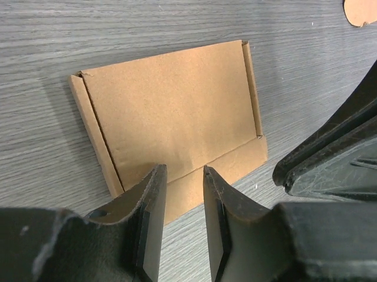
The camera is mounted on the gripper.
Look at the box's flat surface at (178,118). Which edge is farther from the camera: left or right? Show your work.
Normal (right, down, forward): [0.53, 0.09, -0.84]
Result: the right edge
